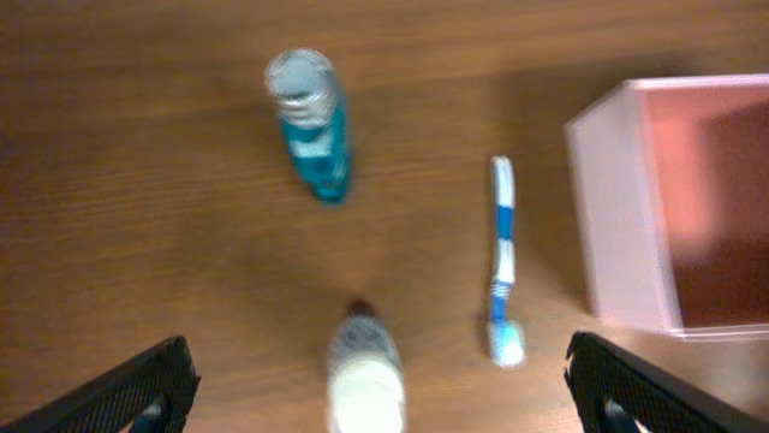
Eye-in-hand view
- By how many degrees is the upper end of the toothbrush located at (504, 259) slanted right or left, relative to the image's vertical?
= 2 degrees right.
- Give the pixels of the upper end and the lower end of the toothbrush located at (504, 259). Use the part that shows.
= (507, 156) and (500, 366)
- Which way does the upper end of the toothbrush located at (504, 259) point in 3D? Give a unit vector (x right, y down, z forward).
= [0.08, -0.98, 0.16]
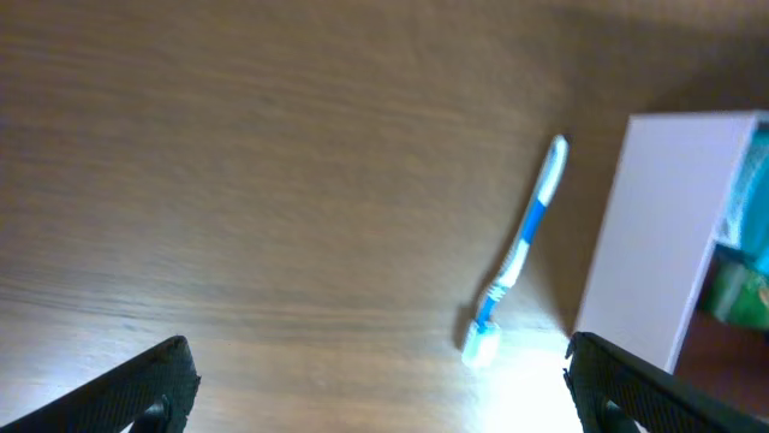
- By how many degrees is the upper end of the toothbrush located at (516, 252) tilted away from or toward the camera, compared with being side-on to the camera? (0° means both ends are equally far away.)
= 10 degrees toward.
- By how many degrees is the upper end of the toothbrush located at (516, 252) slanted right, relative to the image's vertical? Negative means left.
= 25
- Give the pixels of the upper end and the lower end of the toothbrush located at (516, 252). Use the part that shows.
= (569, 137) and (465, 364)
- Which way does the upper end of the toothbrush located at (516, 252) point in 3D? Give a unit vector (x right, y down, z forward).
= [0.34, -0.92, -0.20]
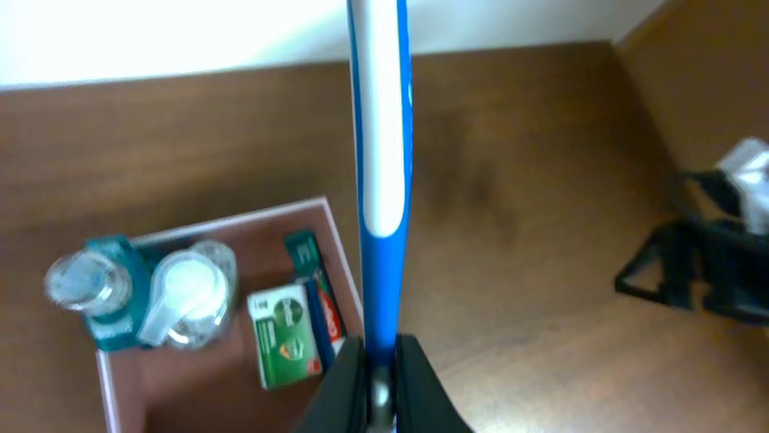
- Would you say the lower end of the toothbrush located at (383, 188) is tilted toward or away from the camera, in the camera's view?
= Away.
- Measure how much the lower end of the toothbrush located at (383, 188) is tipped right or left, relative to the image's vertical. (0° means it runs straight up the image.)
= 1 degree left.
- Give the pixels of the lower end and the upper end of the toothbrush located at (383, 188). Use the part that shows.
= (381, 366) and (386, 0)
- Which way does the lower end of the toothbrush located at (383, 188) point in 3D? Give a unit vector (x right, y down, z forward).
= [-0.01, 0.91, 0.42]
